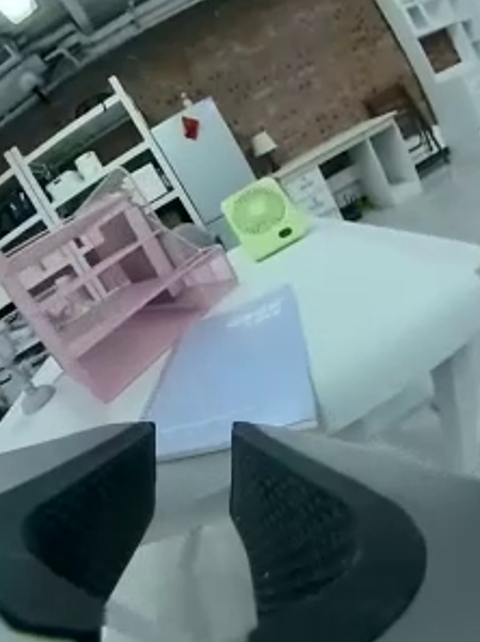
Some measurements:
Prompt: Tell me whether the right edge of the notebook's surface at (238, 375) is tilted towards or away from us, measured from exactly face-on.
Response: towards

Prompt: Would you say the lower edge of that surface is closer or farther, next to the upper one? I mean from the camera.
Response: closer

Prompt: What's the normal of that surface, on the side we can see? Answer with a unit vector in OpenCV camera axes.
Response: x=-0.45, y=-0.79, z=-0.41

